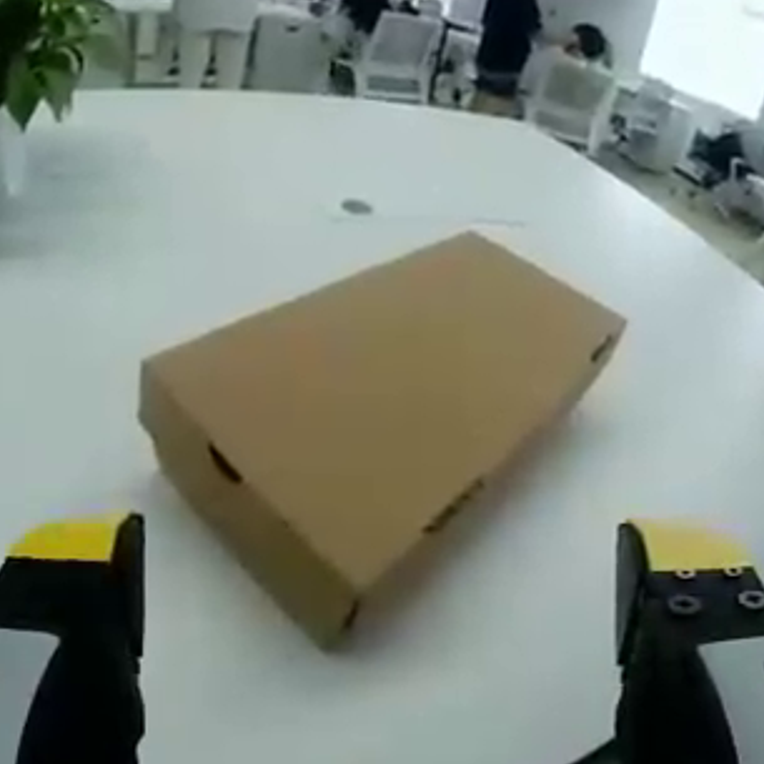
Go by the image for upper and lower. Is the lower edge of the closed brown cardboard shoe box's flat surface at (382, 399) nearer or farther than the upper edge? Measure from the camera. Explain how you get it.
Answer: Normal (right, down, forward): x=0.20, y=-0.71, z=-0.67
Result: Nearer
